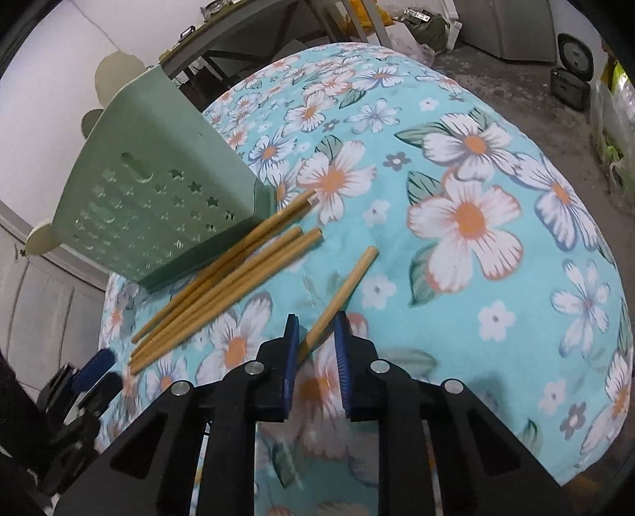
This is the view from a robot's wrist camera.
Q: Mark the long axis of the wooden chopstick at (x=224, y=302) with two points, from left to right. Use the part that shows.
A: (x=131, y=374) and (x=322, y=232)
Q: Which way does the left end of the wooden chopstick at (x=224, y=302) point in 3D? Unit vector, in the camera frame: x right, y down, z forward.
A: [-0.82, 0.57, 0.12]
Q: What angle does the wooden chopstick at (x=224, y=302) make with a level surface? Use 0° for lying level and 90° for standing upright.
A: 1°
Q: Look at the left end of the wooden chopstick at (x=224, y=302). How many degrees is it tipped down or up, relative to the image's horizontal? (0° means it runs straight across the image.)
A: down by 37°
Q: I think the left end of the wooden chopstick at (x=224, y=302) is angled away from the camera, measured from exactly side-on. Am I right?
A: yes
